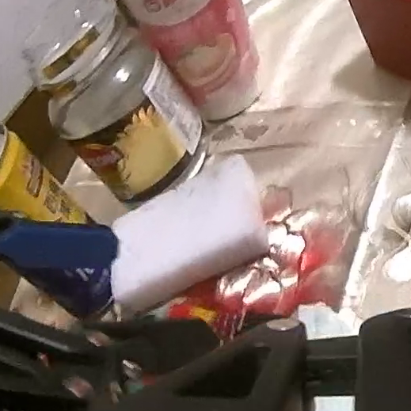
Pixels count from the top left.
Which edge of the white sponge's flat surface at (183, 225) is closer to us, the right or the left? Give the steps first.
Normal (right, down, forward): (-0.51, -0.54, -0.66)
Result: The right edge.
